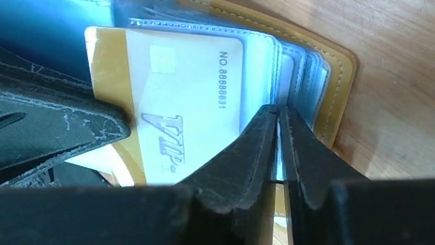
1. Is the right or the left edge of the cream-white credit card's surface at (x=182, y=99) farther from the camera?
left
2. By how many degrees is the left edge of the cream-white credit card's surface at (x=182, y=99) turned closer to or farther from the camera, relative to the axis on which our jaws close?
closer by 3°
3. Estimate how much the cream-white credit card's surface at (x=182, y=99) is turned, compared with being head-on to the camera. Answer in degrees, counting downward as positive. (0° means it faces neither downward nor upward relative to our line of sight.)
34
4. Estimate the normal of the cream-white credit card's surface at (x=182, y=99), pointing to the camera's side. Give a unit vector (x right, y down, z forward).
x=-0.10, y=0.60, z=-0.79
